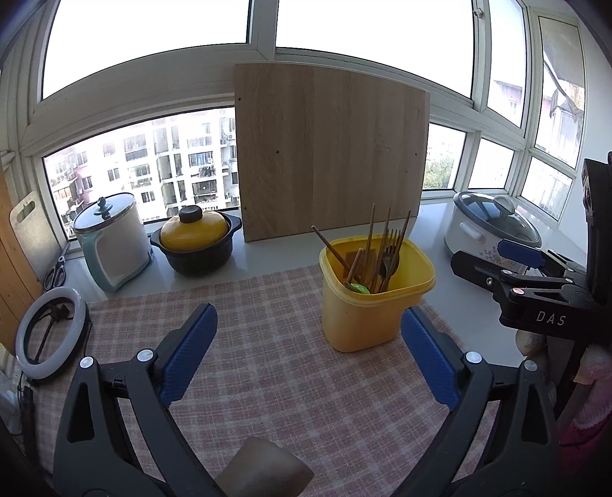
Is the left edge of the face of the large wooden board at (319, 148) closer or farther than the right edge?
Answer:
Closer
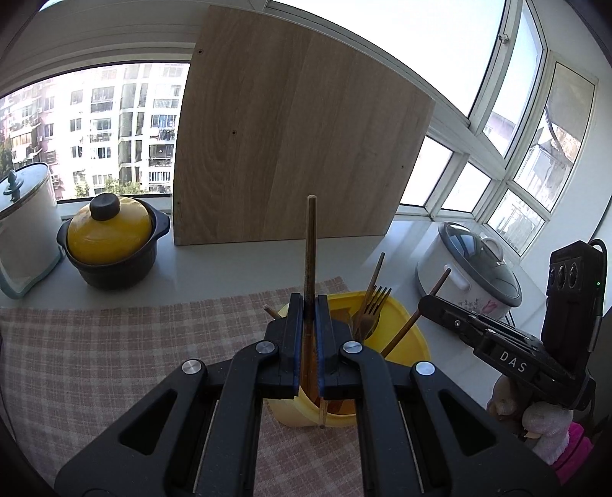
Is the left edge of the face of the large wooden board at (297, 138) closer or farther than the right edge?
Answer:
Closer
